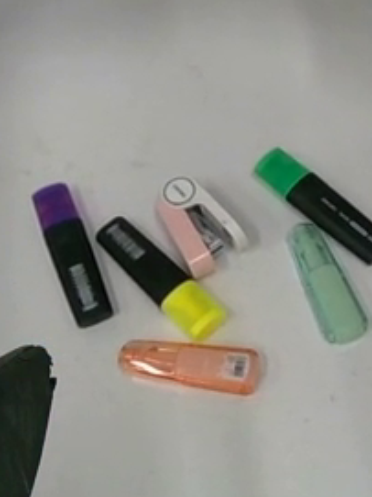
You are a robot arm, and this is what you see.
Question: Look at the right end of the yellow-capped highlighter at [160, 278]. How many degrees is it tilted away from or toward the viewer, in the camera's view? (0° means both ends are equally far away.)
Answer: 30° toward the viewer

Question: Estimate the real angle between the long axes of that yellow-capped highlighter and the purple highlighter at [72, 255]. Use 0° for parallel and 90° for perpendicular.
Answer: 19°

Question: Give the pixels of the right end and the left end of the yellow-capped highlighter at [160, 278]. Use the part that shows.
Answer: [214, 331] and [106, 224]

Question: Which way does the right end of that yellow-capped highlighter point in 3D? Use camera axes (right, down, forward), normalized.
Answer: (0.63, 0.60, -0.50)

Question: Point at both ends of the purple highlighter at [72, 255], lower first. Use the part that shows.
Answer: [97, 322] and [46, 186]

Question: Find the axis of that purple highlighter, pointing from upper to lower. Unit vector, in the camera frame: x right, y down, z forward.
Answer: (0.36, 0.80, -0.48)

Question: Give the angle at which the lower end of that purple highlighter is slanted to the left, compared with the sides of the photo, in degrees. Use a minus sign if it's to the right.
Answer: -21

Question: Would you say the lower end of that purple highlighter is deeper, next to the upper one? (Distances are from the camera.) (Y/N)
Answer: N

